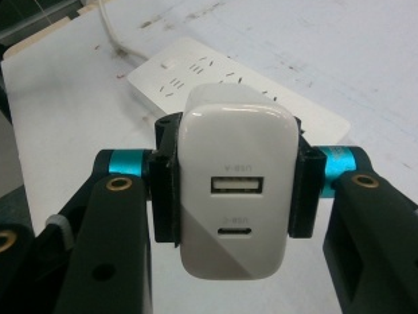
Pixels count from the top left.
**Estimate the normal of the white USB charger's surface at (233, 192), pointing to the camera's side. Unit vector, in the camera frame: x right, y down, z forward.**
[0.01, 0.31, -0.95]

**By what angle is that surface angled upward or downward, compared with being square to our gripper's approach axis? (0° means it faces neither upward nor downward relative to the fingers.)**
1 degree up

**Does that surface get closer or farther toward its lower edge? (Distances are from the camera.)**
farther

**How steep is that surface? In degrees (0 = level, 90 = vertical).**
55 degrees

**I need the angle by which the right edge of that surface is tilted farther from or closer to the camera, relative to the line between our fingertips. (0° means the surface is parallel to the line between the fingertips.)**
1 degree closer

